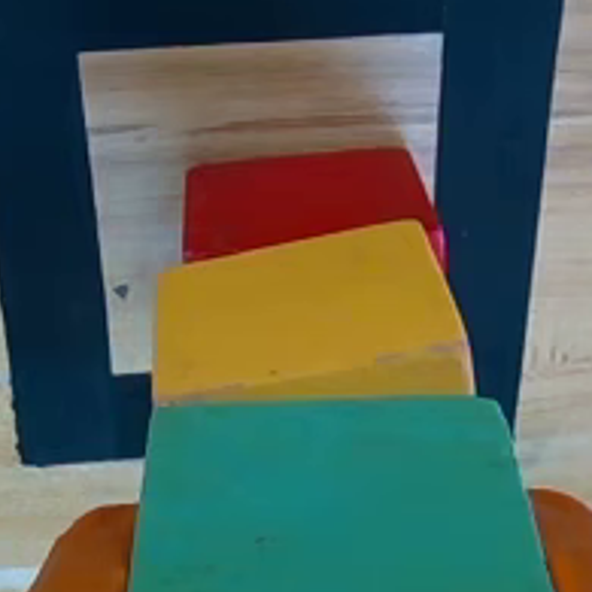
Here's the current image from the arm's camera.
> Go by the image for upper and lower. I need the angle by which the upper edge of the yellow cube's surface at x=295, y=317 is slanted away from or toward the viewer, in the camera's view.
55° away.
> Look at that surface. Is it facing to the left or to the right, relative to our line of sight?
Left.
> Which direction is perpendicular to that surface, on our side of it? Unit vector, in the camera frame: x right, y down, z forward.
[-0.17, -0.82, -0.55]
